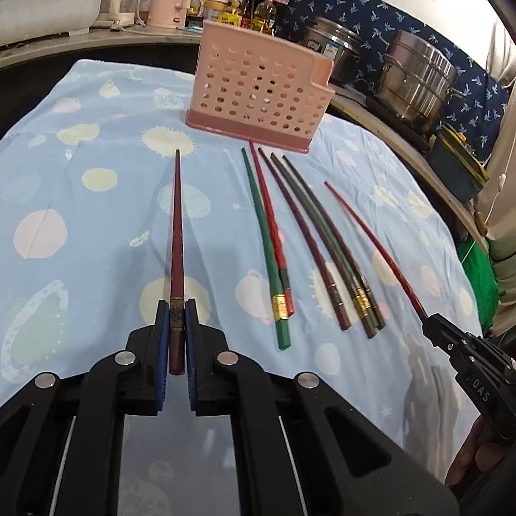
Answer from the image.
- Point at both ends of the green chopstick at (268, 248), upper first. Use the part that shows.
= (242, 147) and (285, 349)
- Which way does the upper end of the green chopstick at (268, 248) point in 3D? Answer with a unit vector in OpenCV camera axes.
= x=-0.14, y=-0.81, z=0.58
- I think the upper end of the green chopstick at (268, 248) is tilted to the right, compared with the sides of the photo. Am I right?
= No
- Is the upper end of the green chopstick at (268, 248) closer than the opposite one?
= No
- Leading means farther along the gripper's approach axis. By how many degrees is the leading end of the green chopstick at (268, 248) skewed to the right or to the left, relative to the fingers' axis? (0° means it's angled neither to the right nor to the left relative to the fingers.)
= 4 deg right
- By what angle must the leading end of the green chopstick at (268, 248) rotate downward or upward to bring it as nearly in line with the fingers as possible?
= Turn it 34 deg down
